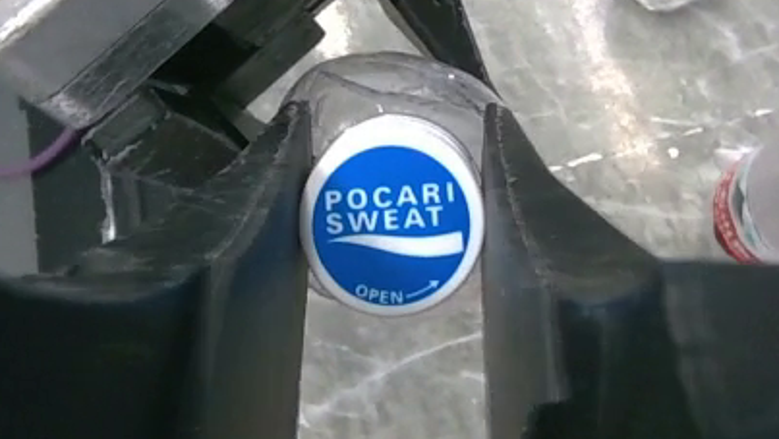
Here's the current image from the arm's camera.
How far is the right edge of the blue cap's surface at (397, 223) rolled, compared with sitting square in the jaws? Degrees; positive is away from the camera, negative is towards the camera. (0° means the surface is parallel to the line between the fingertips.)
-2

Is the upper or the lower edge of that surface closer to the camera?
upper

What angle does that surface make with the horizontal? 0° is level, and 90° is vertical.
18°

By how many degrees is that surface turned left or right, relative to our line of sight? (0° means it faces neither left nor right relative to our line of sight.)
left by 5°

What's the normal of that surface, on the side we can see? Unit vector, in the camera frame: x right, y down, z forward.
x=-0.09, y=0.19, z=-0.98

